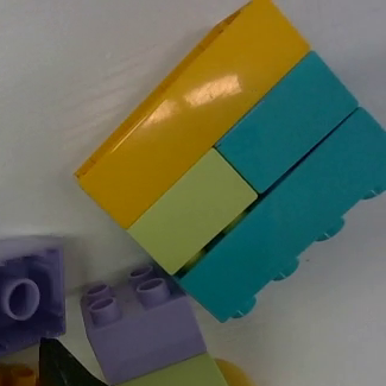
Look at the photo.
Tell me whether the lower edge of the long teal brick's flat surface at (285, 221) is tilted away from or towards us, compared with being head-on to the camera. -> Away
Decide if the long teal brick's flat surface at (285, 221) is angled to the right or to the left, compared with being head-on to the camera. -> Right
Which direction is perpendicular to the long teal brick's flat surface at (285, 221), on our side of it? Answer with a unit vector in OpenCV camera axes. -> [0.32, 0.09, -0.94]
